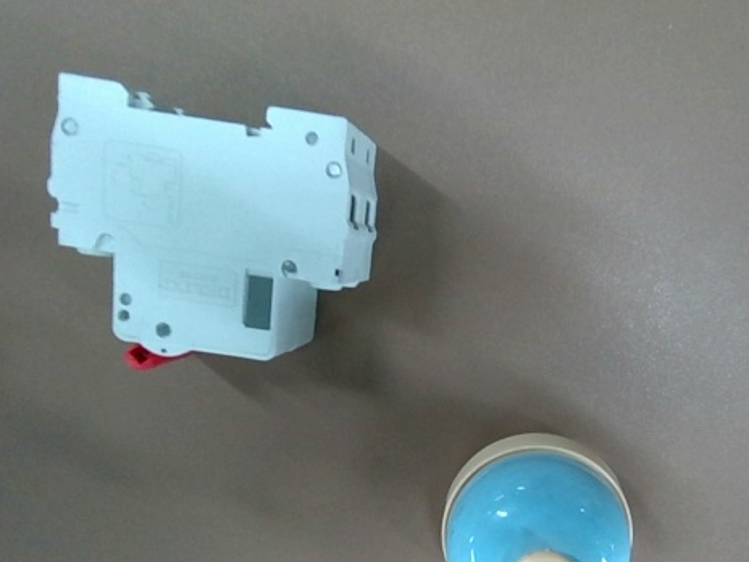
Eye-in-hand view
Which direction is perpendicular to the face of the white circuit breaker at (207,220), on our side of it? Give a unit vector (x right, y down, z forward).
(-0.20, 0.05, -0.98)
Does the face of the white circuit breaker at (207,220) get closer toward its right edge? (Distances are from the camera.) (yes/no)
Yes
